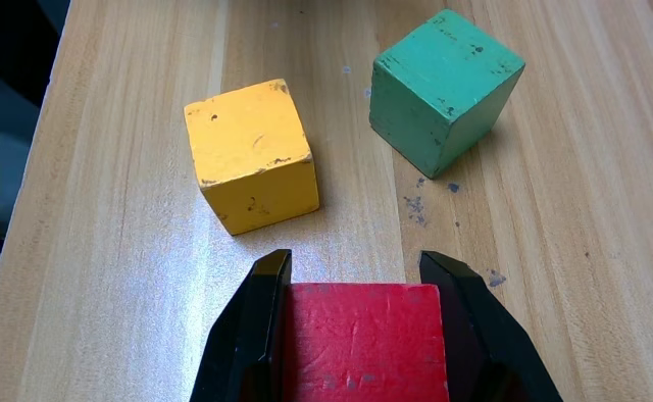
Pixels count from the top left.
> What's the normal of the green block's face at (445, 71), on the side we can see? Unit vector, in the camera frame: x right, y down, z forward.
(-0.06, -0.46, -0.88)
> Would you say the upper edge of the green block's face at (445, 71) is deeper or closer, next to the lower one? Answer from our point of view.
deeper
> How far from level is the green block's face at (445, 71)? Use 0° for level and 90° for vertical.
1 deg
